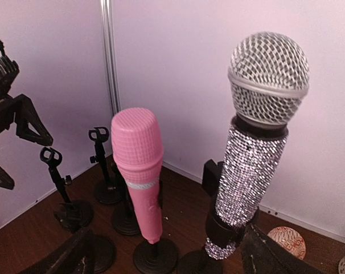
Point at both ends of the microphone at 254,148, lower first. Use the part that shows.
211,258 and 277,33
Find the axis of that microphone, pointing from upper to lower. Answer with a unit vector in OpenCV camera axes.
(0.00, 0.83, 0.56)
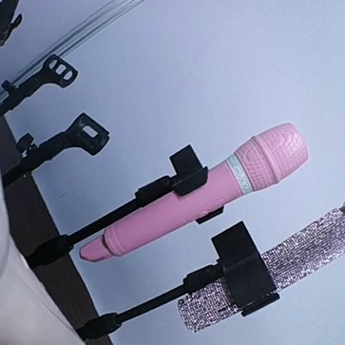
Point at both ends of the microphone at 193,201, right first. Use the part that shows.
302,137 and 82,259
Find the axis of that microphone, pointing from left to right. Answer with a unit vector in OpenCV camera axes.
(0.85, -0.50, -0.16)
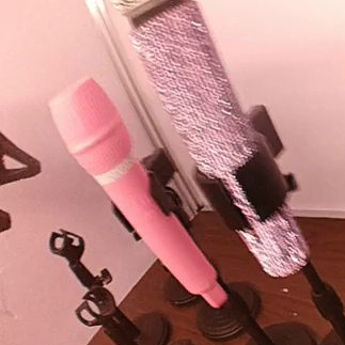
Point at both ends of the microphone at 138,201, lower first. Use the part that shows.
223,304 and 66,87
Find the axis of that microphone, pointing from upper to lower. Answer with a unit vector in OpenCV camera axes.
(0.49, 0.76, 0.42)
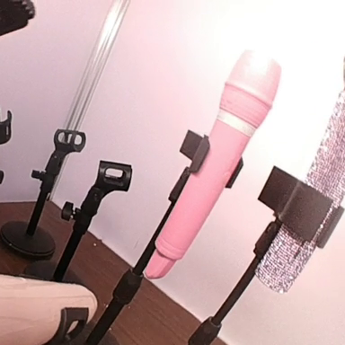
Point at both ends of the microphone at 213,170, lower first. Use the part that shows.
151,279 and 265,55
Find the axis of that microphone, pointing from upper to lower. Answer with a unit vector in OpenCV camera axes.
(-0.44, 0.87, 0.23)
